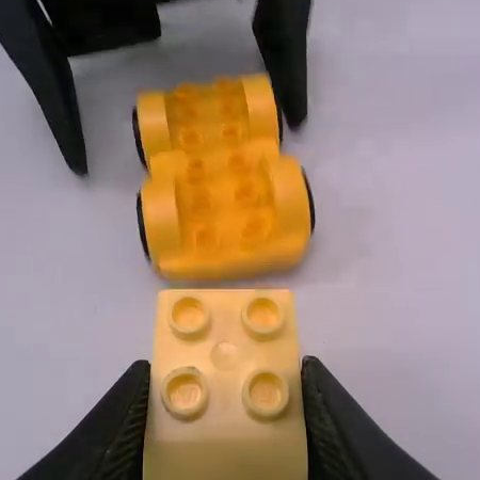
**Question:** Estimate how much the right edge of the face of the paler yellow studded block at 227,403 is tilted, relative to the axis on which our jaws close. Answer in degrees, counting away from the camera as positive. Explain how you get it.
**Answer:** Normal (right, down, forward): x=0.03, y=-0.51, z=-0.86
Line between the fingertips: x=1.00, y=-0.01, z=0.03
Result: 1

